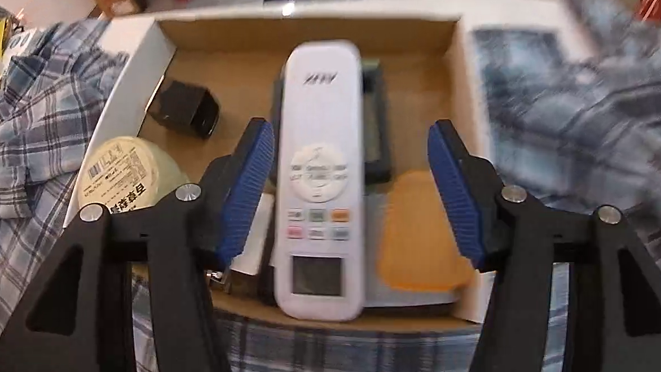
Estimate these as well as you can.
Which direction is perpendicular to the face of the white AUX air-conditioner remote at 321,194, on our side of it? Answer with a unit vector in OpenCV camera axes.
x=-0.14, y=-0.10, z=-0.99

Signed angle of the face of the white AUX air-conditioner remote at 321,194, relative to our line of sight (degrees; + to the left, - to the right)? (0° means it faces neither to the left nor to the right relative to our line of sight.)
9

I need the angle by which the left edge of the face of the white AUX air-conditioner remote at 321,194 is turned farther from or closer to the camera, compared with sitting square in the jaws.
6 deg farther.

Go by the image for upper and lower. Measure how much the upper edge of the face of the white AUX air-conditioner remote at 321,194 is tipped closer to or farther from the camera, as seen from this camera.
5 deg farther.

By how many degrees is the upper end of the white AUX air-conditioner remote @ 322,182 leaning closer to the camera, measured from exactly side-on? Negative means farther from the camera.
-8

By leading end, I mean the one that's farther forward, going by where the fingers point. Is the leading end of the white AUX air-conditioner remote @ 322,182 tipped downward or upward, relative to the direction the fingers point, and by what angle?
45 deg up.

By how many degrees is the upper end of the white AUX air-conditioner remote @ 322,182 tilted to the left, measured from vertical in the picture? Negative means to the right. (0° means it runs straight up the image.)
-1

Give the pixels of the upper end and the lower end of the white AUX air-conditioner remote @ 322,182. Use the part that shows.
324,40 and 322,320

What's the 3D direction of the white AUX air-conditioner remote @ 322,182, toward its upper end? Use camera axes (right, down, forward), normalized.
x=0.01, y=-0.99, z=0.10

